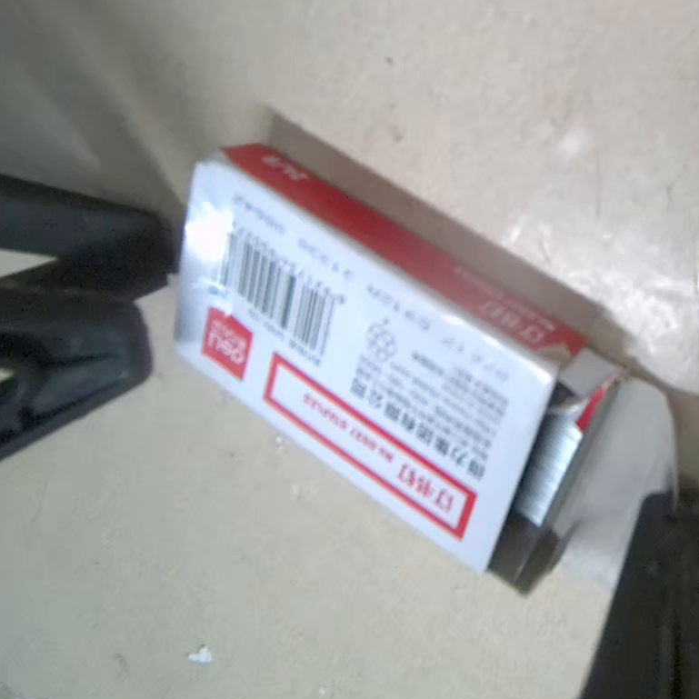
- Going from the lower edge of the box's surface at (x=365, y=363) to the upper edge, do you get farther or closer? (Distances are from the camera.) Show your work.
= Normal (right, down, forward): [-0.68, 0.35, -0.64]
Result: closer
